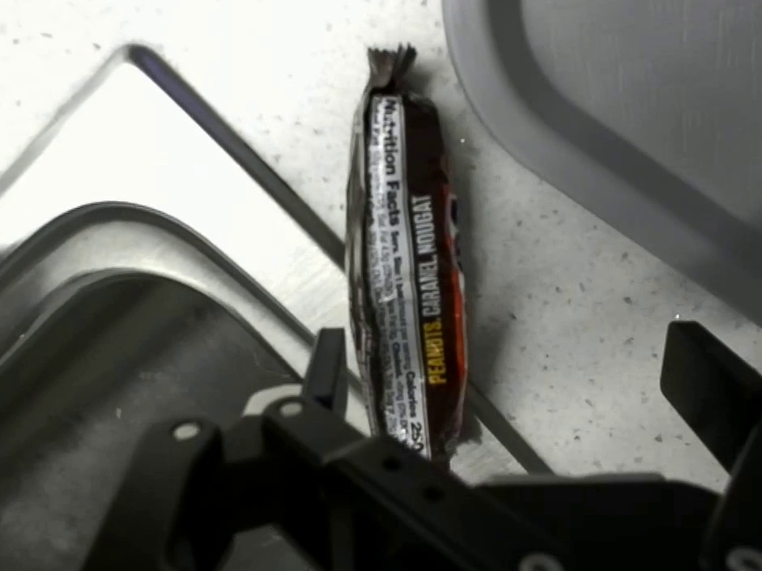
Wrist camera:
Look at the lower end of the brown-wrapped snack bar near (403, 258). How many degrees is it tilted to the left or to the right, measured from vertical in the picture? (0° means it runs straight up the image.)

To the right by 4°

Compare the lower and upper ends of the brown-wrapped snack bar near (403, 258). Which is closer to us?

The upper end

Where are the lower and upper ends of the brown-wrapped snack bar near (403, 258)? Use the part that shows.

(418, 463) and (388, 48)

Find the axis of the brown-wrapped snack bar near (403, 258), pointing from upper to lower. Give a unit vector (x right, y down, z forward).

(0.08, 0.93, 0.36)

